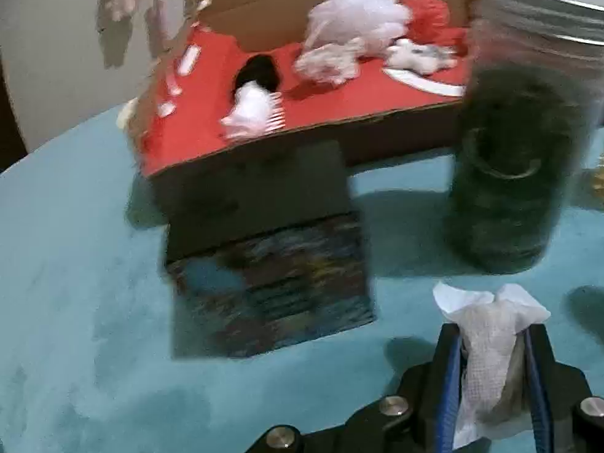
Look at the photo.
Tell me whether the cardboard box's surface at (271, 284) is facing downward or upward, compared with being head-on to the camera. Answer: down
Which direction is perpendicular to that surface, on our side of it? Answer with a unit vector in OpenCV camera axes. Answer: [0.13, 0.68, -0.72]
